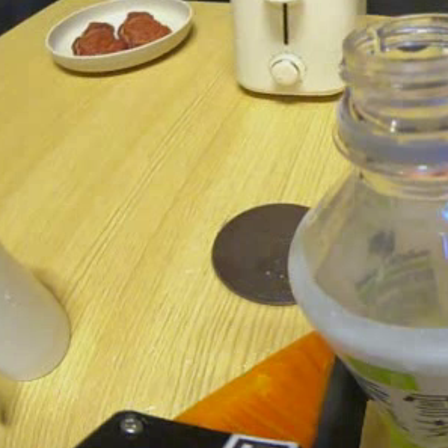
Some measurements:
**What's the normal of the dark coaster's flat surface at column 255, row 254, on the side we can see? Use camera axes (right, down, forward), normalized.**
(-0.18, -0.63, -0.75)

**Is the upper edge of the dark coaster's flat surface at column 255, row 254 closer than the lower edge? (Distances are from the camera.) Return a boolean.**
false

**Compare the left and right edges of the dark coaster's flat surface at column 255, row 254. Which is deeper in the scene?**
the left edge

